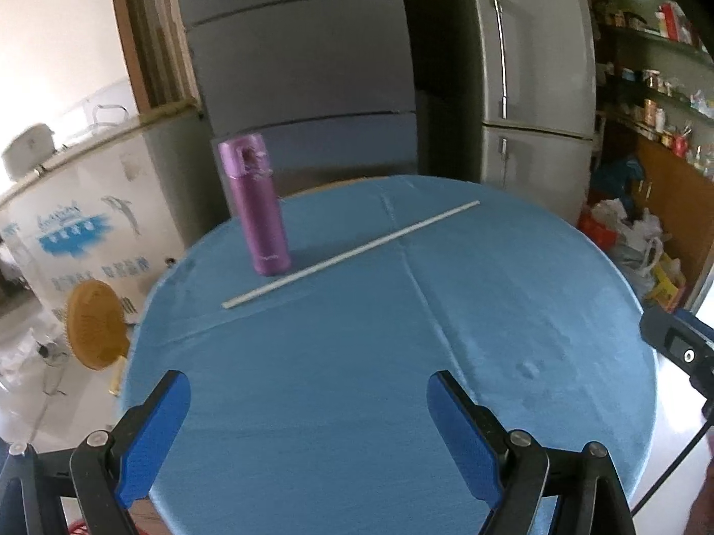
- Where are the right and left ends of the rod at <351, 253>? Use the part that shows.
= <480, 201> and <222, 307>
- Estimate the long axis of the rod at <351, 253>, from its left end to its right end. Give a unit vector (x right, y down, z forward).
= (0.83, -0.36, 0.42)
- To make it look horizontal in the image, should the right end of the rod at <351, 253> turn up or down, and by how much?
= Turn it down by 22 degrees.
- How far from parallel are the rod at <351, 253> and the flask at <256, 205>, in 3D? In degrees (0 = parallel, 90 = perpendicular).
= 90 degrees.
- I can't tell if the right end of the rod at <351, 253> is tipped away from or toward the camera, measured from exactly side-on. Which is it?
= Away.
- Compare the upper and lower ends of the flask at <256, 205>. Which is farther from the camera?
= Lower.
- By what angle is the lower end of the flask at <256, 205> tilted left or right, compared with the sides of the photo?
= Right by 13 degrees.
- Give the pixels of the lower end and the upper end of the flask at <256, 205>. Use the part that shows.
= <273, 275> and <240, 135>
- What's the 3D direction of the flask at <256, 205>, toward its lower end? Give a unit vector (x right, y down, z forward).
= (0.03, 0.79, 0.61)
